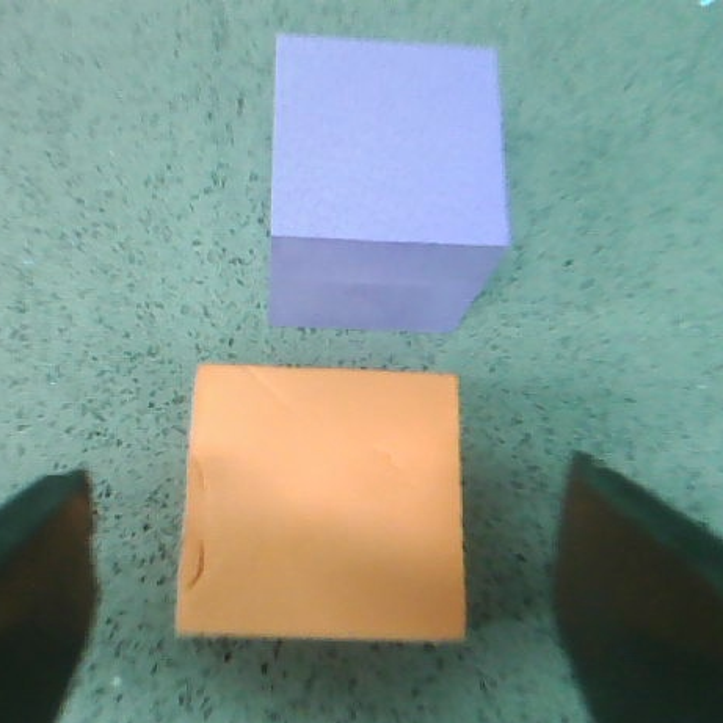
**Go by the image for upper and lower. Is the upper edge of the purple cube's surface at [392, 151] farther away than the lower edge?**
Yes.

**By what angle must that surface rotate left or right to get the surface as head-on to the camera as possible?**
Turn it left by 9°.

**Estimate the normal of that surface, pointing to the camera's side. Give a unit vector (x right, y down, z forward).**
(0.10, -0.32, -0.94)

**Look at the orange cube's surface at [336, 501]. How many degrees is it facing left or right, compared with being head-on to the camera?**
Right by 4°.

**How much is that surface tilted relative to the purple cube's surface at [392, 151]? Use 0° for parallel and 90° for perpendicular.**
2°.

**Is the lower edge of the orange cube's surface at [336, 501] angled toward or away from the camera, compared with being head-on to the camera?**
Toward.

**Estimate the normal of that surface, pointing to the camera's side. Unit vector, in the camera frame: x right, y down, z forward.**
(0.10, -0.34, -0.93)

